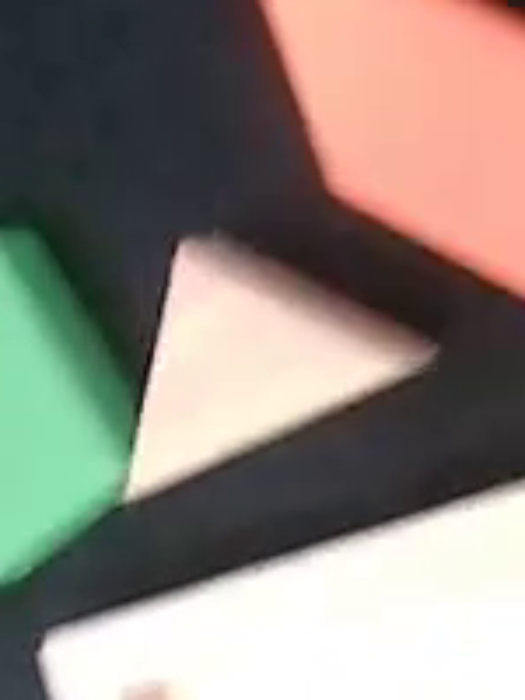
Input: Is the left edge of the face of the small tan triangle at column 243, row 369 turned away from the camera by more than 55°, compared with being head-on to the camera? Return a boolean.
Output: false
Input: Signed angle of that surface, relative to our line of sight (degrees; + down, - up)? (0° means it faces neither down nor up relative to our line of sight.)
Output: 10
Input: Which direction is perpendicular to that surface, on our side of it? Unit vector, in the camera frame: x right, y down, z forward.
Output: x=-0.61, y=0.13, z=-0.78
